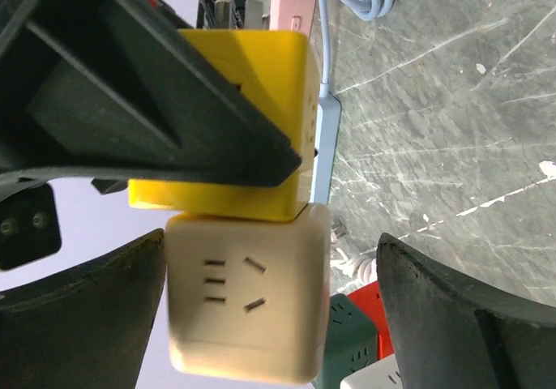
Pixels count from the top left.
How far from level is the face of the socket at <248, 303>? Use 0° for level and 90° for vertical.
59°
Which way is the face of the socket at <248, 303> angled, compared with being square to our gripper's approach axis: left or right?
Left
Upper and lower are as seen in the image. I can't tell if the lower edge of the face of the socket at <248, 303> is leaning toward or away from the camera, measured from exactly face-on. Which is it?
Away from the camera
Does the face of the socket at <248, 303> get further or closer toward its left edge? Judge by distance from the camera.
Further
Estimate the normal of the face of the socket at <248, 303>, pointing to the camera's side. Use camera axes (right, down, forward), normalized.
(-0.19, 0.14, -0.97)
